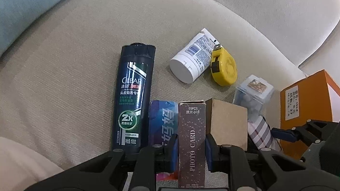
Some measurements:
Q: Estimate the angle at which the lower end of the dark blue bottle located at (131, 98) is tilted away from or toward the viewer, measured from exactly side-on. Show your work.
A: Ends: lower (129, 153); upper (138, 43)
Axis, upper to lower (right, down, forward): x=-0.01, y=0.94, z=-0.34
Result: 20° toward.
